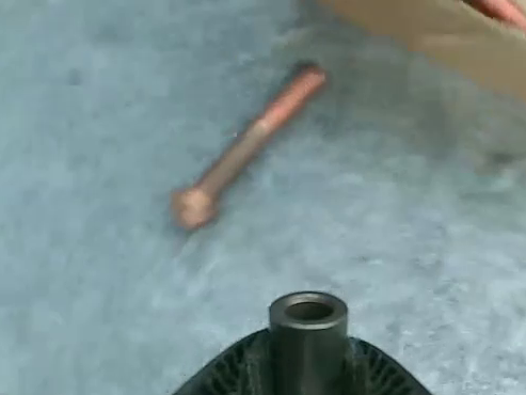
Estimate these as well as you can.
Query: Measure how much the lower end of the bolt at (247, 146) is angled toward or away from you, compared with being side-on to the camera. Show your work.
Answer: Ends: lower (178, 224); upper (318, 65)
Axis, upper to lower (right, down, forward): [-0.66, 0.75, 0.01]
Result: 3 degrees toward me
